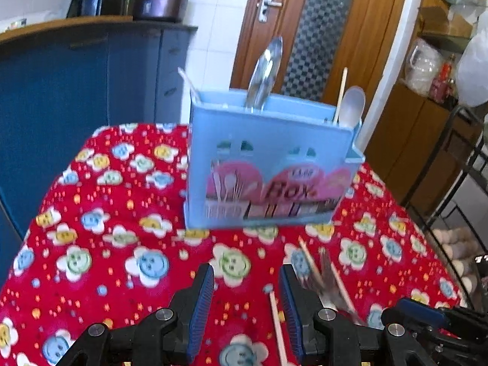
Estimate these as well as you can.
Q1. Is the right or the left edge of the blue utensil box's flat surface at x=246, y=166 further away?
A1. right

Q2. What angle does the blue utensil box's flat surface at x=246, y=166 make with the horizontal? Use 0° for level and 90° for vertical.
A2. 89°

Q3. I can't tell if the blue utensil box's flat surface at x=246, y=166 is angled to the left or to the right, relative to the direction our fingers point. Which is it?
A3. right

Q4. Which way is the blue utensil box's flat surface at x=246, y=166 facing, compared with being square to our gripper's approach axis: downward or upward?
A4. down

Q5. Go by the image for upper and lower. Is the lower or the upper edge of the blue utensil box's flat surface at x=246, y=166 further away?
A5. lower

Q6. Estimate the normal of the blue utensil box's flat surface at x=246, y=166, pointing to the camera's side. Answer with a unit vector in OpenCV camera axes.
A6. (0.12, 0.58, -0.81)

